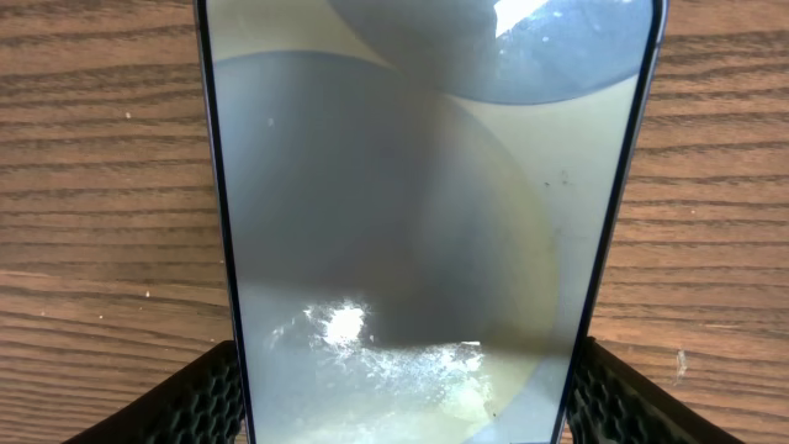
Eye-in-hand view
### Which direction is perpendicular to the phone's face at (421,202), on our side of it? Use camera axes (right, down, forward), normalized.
[-0.03, 0.35, -0.94]

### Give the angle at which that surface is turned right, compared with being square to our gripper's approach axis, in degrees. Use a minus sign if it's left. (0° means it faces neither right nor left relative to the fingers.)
-1

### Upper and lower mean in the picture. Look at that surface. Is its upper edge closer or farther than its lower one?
Closer.

